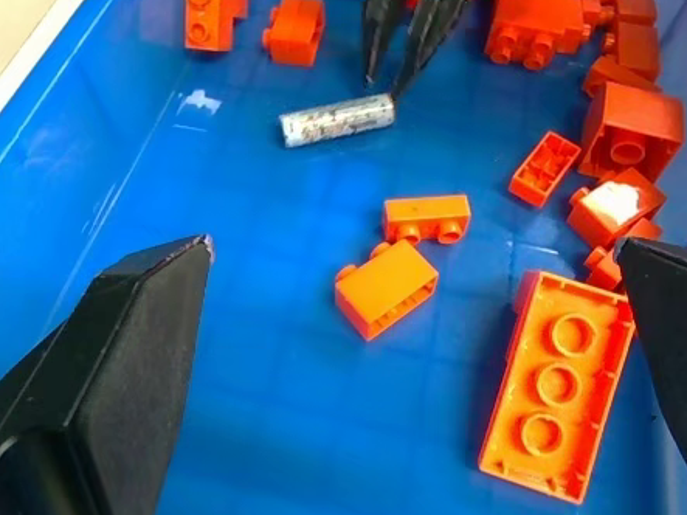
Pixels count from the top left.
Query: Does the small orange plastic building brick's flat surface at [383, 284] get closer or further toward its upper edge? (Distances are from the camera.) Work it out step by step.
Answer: Normal (right, down, forward): [0.01, -0.49, -0.87]
Result: further
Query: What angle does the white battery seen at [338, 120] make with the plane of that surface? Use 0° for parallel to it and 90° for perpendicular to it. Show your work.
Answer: Ends: right [394, 108]; left [282, 131]
Axis, left to right (right, down, forward): [0.95, -0.25, 0.18]
Other normal: [0.01, -0.49, -0.87]
Result: 1 degree
